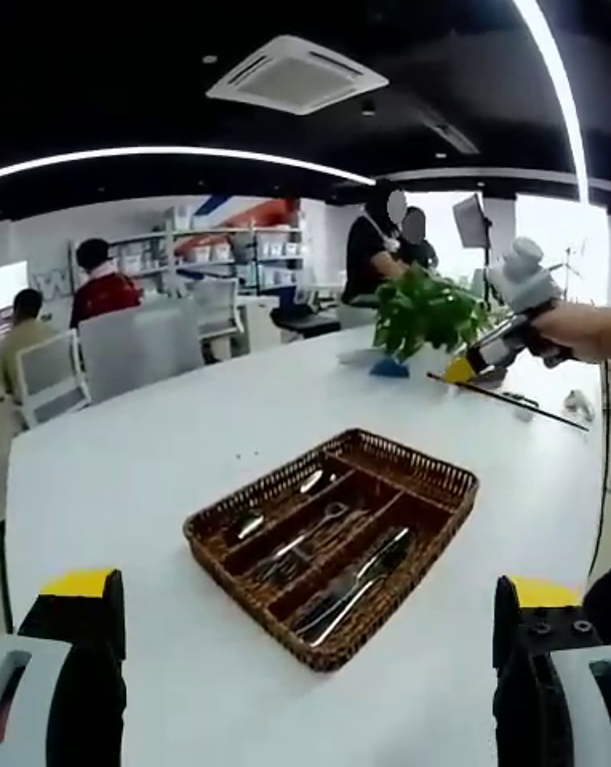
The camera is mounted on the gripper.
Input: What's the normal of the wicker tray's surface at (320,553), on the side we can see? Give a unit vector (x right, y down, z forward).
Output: [-0.03, -0.93, -0.38]
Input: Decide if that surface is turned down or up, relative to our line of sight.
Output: up
